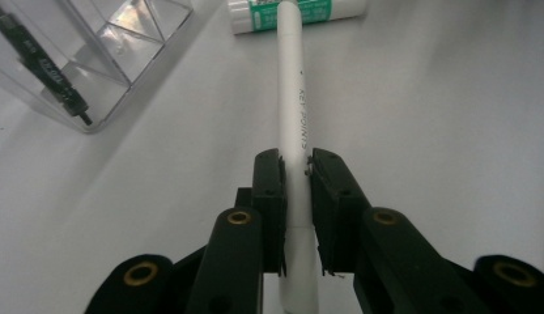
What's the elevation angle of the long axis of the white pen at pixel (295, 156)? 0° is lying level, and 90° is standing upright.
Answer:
6°.
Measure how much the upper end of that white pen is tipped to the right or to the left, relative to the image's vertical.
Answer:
Left by 3°.
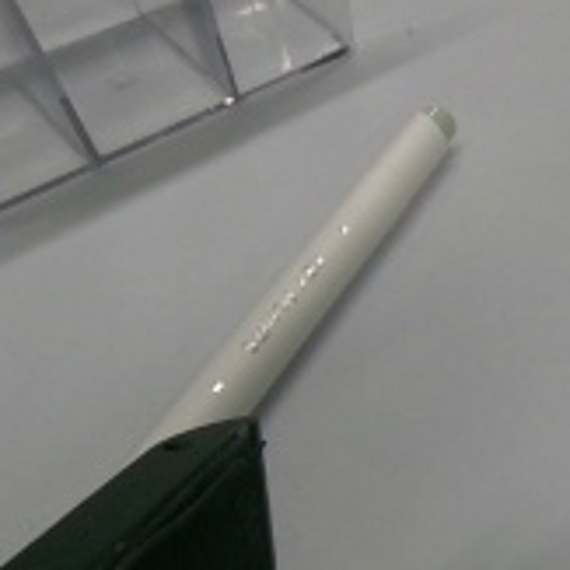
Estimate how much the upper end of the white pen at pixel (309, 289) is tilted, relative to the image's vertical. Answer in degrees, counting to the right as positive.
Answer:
40
